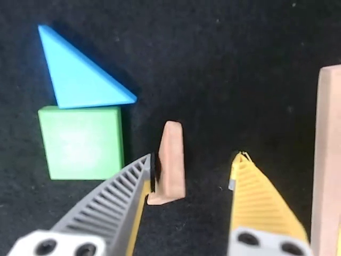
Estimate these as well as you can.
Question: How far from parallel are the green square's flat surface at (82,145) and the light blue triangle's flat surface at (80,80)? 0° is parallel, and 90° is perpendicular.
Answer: 0 degrees

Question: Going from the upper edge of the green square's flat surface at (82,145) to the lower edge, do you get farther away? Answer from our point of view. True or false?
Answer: true

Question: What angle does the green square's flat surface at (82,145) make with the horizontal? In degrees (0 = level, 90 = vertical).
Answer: 1 degree

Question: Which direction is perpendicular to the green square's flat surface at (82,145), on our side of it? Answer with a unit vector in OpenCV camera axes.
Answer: (-0.01, 0.35, -0.94)

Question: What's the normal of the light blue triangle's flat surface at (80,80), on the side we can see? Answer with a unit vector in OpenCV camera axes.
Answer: (-0.01, 0.35, -0.94)

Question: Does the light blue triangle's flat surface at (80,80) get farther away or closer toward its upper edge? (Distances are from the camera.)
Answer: closer

